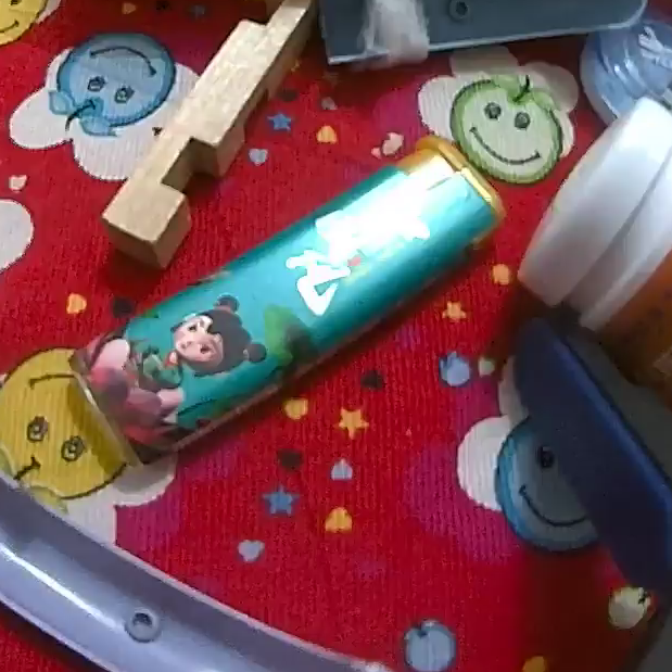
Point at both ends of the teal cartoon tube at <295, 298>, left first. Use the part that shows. <104, 415> and <478, 169>
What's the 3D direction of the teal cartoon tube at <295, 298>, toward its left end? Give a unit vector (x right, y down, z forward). (-0.79, 0.55, -0.28)
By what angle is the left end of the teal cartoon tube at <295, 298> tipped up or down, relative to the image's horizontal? 33° down
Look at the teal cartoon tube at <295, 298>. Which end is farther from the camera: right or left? right
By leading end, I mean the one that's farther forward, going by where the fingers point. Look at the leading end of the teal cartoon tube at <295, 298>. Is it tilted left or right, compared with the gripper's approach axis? right
